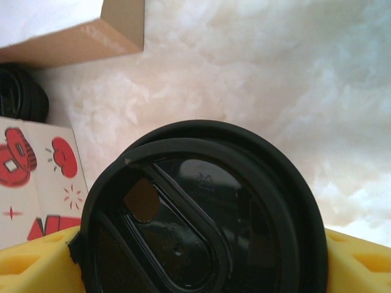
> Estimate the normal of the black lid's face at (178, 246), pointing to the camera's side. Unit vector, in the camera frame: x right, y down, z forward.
[-0.35, -0.11, -0.93]
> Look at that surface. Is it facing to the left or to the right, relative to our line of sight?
left
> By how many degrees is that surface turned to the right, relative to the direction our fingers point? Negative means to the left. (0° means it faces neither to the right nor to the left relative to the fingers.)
-24
